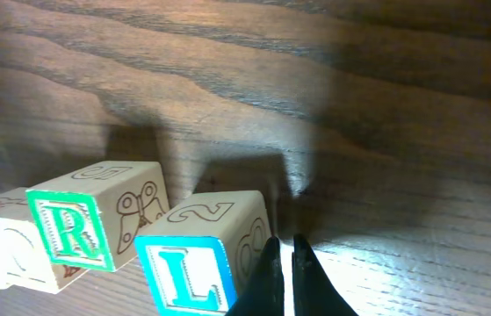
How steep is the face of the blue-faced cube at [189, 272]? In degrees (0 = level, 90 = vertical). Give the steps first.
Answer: Normal (right, down, forward): [-0.35, 0.29, -0.89]
Up: [-0.39, 0.29, -0.87]
Result: 3°
